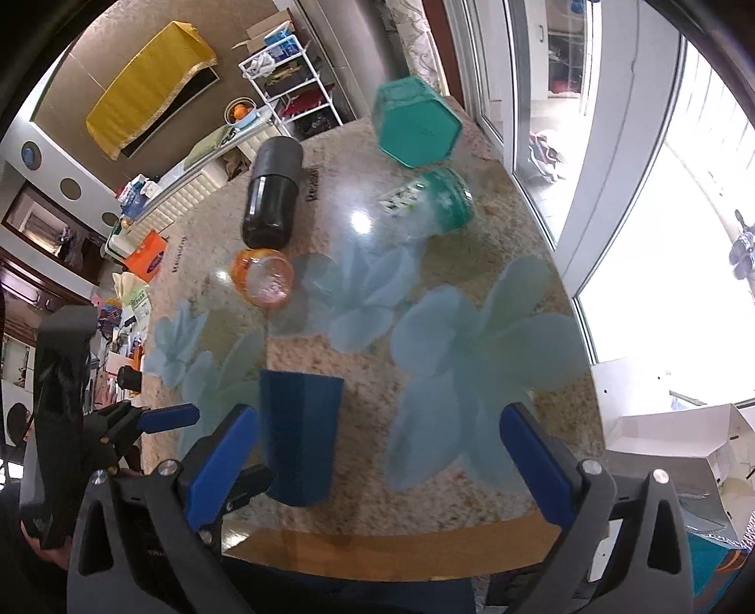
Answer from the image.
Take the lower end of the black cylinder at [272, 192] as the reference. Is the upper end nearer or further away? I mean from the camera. Further away
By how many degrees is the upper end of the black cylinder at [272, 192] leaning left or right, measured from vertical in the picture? Right by 12°
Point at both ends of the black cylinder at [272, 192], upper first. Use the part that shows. [285, 136] and [262, 249]
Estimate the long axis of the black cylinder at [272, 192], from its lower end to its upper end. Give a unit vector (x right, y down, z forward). [-0.03, -0.96, 0.28]
